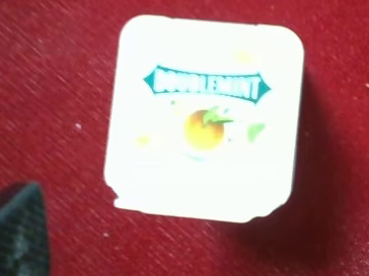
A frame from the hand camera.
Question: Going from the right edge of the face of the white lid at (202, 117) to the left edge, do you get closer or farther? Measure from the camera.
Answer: farther

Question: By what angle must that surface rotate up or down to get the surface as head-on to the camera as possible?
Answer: 0 degrees

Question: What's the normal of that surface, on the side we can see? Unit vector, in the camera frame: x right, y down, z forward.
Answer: [-0.17, 0.03, -0.99]

